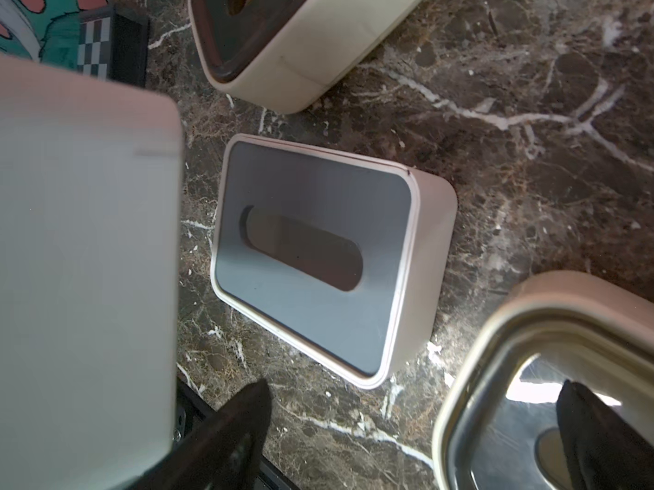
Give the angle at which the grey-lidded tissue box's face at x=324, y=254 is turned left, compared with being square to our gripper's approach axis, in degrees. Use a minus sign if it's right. 32
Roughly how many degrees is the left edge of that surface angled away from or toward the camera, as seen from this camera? Away from the camera by 45 degrees.
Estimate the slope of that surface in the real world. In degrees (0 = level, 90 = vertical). 1 degree.
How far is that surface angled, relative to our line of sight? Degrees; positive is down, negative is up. 8
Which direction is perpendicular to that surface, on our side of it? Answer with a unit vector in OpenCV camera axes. (-0.70, 0.07, -0.71)
